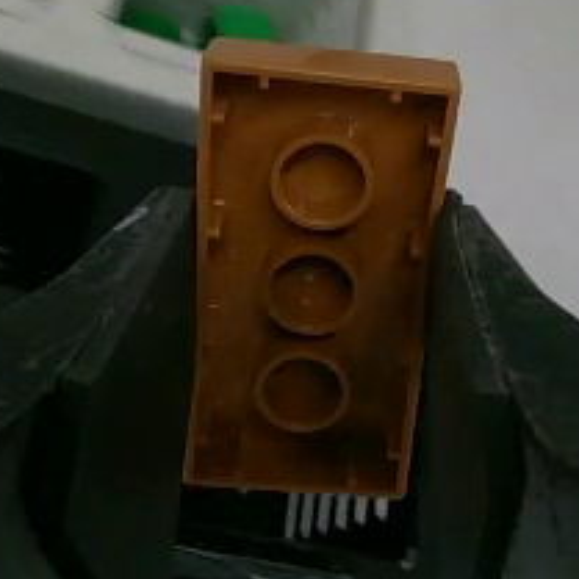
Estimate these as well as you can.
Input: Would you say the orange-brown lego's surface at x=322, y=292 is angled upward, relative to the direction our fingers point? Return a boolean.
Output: true
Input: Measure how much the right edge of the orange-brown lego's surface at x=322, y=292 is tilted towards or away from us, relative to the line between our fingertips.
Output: 3 degrees away
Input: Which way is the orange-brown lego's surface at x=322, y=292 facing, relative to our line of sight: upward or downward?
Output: down
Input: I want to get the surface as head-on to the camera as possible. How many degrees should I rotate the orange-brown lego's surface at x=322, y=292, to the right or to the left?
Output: 0 degrees
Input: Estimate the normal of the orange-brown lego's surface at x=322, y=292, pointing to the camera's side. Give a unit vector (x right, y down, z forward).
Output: x=-0.02, y=0.44, z=-0.90
